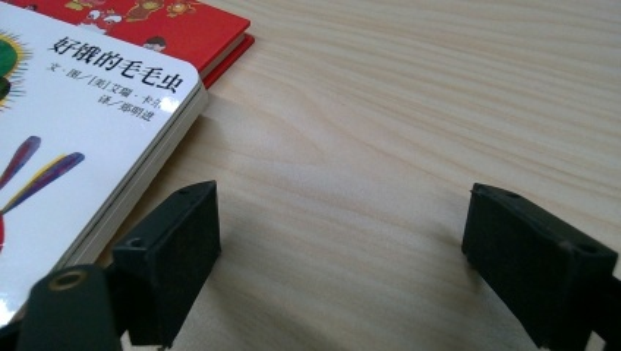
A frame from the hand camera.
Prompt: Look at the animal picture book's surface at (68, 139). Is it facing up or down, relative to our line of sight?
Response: Up.

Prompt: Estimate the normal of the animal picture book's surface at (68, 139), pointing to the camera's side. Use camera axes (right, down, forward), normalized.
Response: (0.06, -0.48, -0.88)

